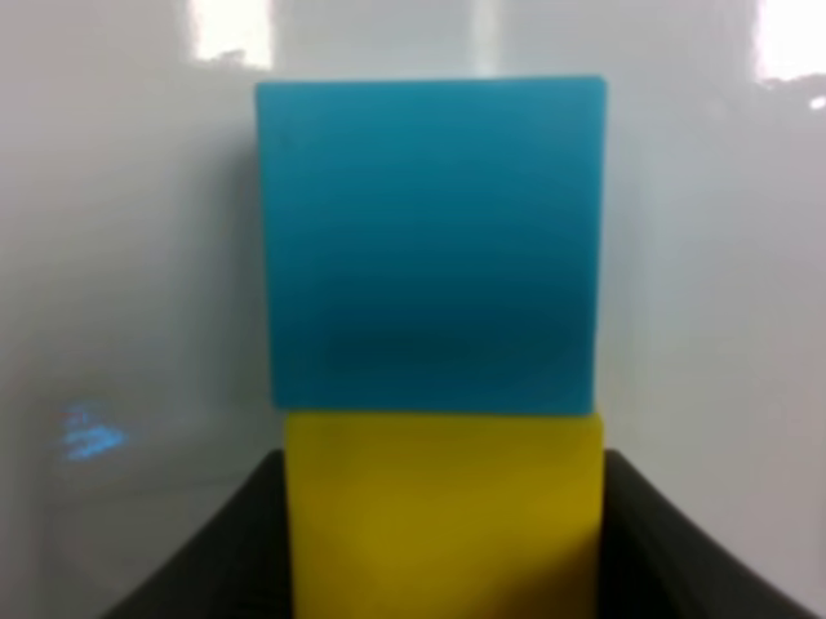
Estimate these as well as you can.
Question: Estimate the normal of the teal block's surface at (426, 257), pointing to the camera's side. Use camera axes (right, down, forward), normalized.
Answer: (-0.08, 0.15, -0.98)

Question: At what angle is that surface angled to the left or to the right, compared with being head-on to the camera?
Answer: left by 4 degrees

